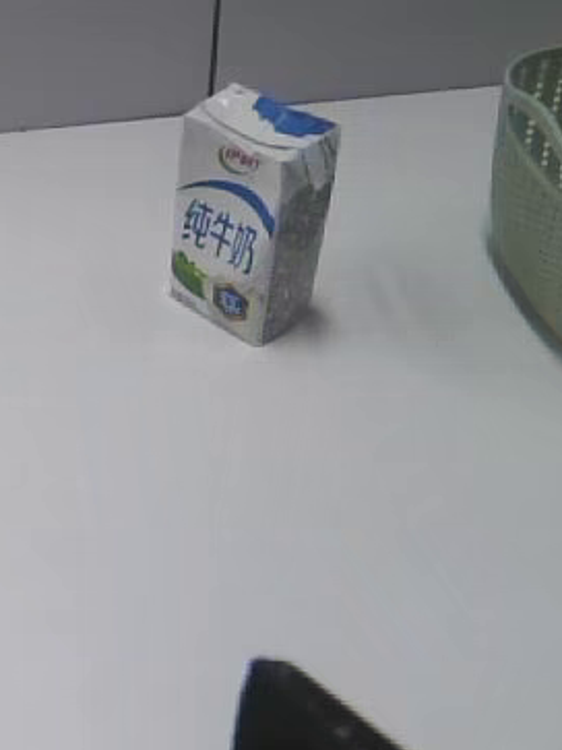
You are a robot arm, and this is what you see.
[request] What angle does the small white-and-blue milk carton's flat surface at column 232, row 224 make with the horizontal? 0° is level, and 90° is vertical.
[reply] 90 degrees
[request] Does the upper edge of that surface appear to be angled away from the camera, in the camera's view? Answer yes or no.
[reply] no
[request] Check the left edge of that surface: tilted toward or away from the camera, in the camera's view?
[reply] away from the camera
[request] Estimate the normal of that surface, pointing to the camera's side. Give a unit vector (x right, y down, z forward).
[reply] [-0.63, 0.47, -0.61]
